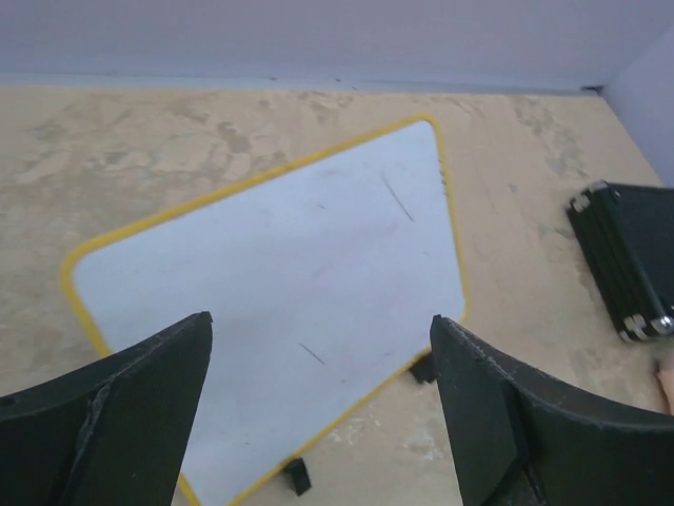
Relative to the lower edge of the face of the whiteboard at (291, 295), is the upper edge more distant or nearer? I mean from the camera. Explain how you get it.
Normal (right, down, forward): (0.57, 0.15, -0.80)
Result: Nearer
